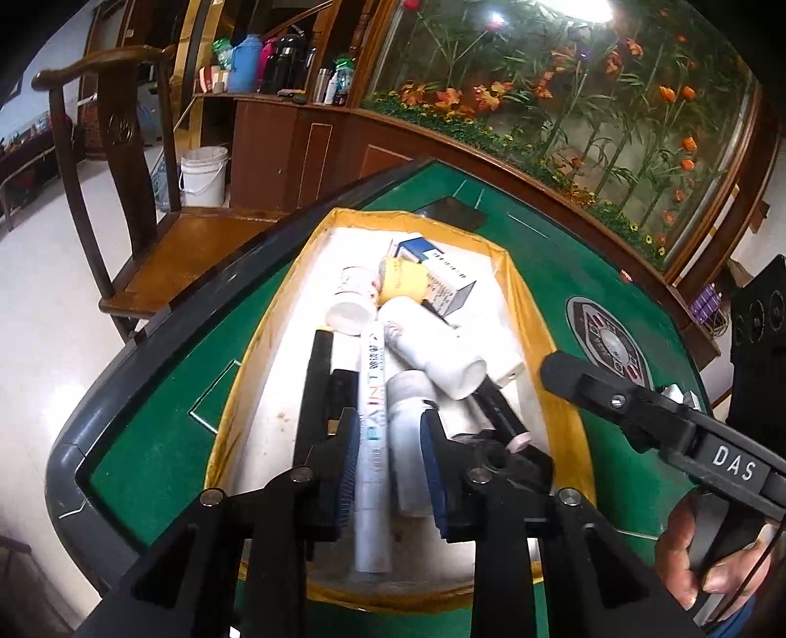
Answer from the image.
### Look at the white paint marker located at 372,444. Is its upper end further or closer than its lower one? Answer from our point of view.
further

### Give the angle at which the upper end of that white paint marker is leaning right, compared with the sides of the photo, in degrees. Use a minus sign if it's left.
0

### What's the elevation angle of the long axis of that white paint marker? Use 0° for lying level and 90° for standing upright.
4 degrees

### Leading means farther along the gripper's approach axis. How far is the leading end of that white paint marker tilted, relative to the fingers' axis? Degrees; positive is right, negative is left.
-1

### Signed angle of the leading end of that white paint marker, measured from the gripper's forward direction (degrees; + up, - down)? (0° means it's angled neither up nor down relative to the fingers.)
30

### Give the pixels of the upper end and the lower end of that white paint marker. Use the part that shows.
374,312 and 373,574

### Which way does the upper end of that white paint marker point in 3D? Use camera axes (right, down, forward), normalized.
[-0.03, -0.67, 0.74]

